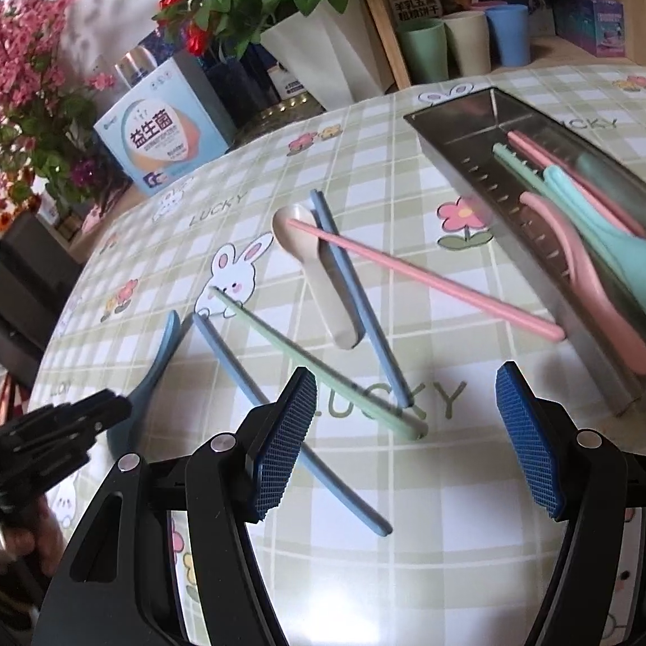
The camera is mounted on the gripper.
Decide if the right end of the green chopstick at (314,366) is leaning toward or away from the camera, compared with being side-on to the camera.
Toward.
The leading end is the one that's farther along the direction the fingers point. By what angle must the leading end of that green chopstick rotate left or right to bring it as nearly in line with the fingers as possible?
Turn it right by 54 degrees.
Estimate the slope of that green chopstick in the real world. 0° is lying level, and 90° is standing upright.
1 degree.
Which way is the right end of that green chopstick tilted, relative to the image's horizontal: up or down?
Down.
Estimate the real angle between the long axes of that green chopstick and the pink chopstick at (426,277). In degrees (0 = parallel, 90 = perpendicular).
4 degrees.
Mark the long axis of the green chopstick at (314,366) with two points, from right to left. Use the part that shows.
(424,437) and (211,287)
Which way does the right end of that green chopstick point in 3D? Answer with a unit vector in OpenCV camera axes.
(0.66, 0.38, -0.65)
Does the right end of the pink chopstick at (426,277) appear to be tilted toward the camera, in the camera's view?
Yes.
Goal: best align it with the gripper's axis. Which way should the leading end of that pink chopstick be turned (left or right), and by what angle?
Turn it right by 55 degrees.
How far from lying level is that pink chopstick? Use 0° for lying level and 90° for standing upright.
4 degrees.
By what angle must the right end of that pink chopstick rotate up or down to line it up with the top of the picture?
Turn it up by 23 degrees.
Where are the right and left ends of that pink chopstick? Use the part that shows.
(564,337) and (287,220)
